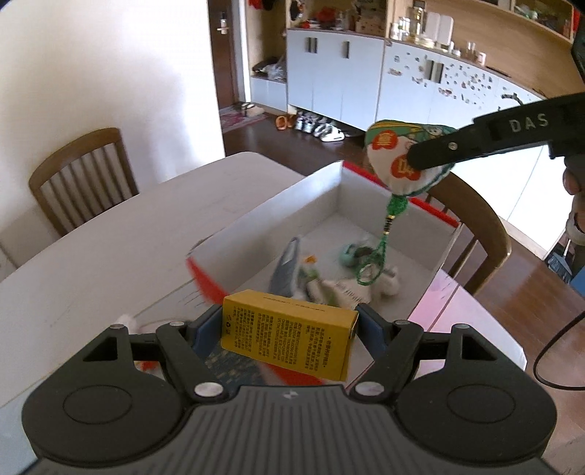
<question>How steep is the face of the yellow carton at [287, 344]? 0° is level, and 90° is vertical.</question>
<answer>47 deg</answer>
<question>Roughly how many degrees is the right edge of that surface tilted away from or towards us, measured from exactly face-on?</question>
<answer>25 deg towards</answer>
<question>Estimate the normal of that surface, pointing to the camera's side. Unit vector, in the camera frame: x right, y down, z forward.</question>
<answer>[-0.38, -0.03, -0.93]</answer>
